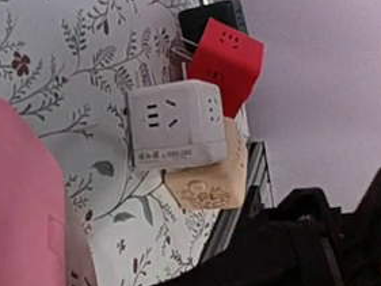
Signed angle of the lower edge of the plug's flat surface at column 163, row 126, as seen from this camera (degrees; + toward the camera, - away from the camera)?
2
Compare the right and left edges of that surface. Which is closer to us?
the right edge
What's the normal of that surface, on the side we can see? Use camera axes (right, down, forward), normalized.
x=-0.33, y=0.00, z=-0.94
